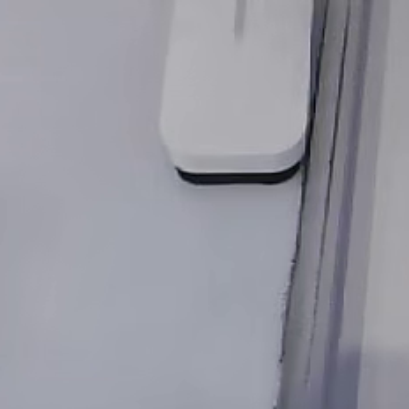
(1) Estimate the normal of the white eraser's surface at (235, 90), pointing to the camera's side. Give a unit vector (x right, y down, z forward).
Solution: (-0.14, -0.58, -0.80)
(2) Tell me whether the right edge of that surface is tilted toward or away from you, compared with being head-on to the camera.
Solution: Toward me.
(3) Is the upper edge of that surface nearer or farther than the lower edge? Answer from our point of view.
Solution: Farther.
